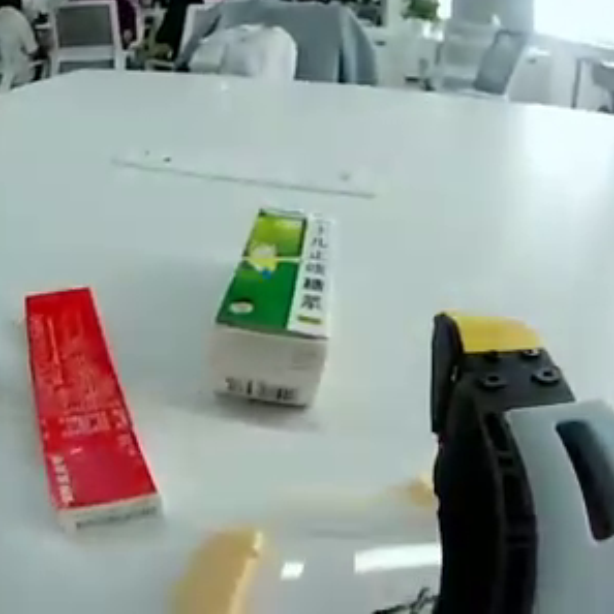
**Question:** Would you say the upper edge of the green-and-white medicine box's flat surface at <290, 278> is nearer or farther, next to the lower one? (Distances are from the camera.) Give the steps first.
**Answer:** Normal (right, down, forward): x=0.15, y=-0.76, z=-0.63
Result: farther

